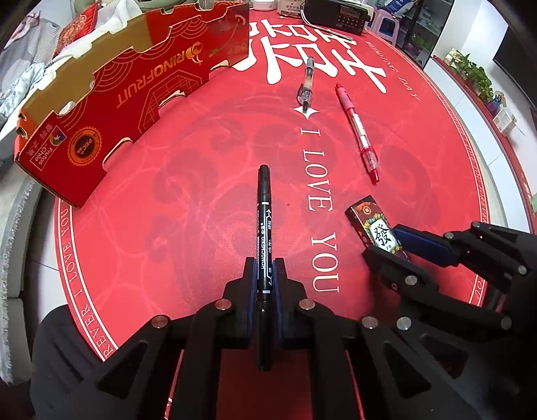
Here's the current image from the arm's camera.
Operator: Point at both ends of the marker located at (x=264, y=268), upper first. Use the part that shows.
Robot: (x=264, y=164) and (x=264, y=370)
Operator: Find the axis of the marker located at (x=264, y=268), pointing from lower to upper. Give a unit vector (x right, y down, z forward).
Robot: x=-0.01, y=-0.91, z=0.41
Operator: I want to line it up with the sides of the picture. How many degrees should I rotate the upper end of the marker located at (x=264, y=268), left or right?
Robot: 0°
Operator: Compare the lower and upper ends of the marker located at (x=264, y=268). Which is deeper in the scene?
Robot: upper
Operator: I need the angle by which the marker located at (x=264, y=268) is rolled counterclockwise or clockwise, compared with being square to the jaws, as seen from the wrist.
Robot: 0°
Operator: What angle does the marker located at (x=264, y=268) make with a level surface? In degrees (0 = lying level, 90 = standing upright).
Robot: 1°
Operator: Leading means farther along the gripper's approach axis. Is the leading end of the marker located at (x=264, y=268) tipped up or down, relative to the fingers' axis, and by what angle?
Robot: up by 52°
